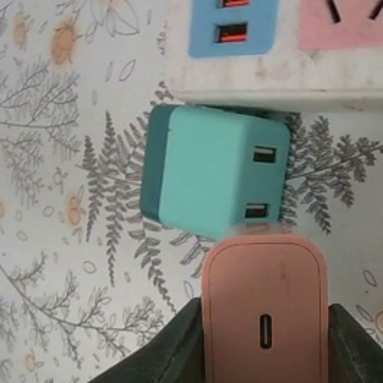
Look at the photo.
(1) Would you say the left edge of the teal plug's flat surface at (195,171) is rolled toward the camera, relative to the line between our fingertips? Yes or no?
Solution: No
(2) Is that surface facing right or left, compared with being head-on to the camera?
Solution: Left
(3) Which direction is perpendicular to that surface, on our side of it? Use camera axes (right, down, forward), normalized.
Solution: (-0.70, 0.00, -0.72)
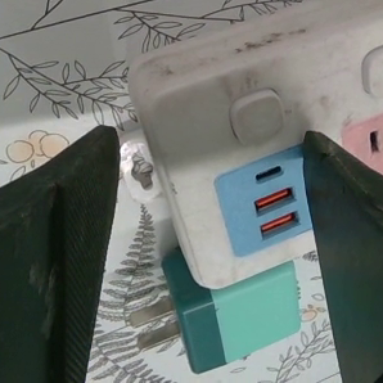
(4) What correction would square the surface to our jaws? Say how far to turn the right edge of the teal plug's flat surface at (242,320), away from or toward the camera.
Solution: Turn it toward the camera by 19 degrees
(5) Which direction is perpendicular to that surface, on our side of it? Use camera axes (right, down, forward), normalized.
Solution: (0.29, 0.56, -0.78)
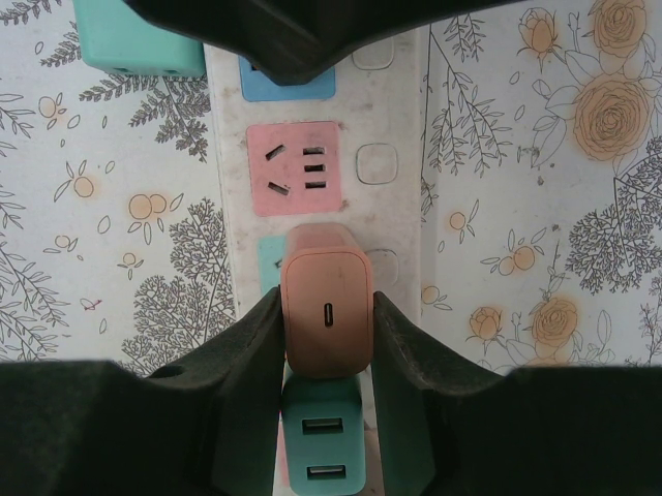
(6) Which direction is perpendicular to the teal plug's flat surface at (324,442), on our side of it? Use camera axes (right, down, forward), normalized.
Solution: (0.03, 0.22, -0.97)
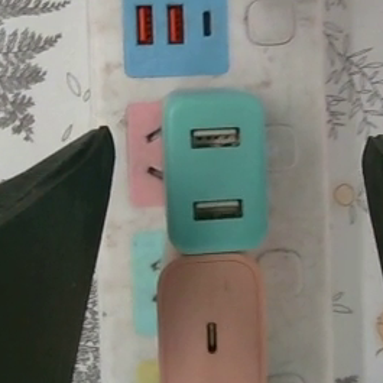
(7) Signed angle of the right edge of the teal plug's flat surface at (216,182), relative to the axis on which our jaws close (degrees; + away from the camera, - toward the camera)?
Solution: 7
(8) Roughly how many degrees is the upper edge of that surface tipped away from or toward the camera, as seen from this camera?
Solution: Toward the camera by 6 degrees
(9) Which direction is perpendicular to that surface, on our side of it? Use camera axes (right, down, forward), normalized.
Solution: (0.02, 0.13, -0.99)
